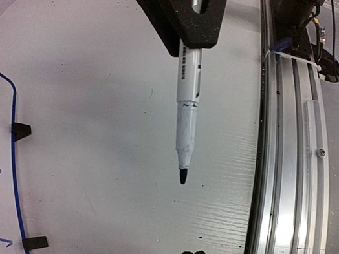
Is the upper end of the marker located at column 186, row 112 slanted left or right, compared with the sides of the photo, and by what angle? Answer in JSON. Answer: {"direction": "right", "degrees": 3}
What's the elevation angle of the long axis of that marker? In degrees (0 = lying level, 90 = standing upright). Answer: 30°
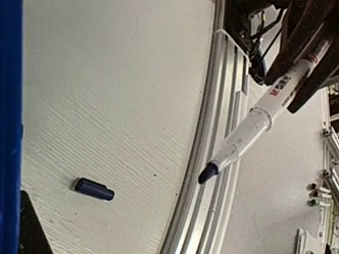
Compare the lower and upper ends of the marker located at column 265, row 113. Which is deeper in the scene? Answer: The upper end
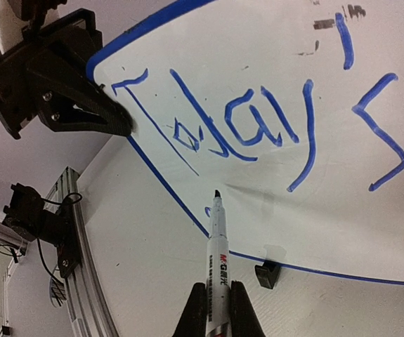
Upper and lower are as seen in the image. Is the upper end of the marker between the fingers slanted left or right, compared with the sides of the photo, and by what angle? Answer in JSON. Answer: {"direction": "none", "degrees": 0}
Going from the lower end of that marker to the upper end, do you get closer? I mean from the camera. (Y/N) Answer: N
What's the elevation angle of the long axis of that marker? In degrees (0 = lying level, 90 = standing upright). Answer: 17°
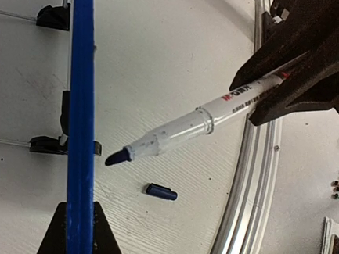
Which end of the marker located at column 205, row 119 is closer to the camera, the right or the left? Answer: The left end
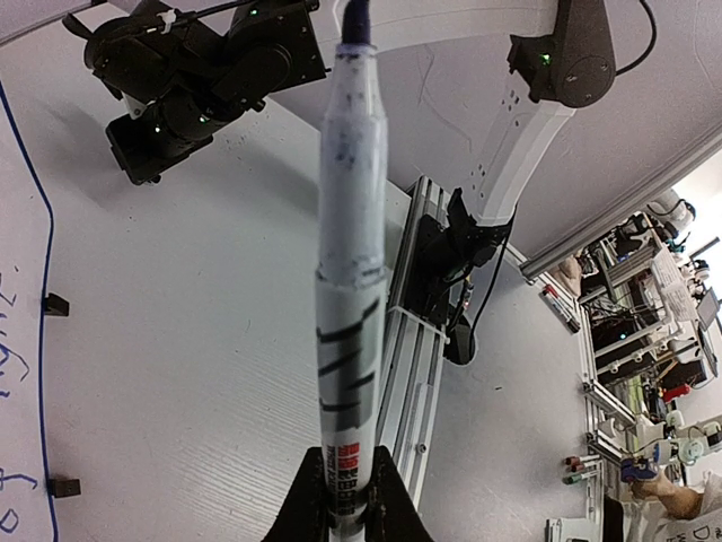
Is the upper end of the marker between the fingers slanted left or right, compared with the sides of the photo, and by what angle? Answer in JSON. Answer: {"direction": "right", "degrees": 1}
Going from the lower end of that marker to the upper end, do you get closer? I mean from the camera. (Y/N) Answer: Y
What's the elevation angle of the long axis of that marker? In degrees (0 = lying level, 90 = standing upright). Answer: 43°
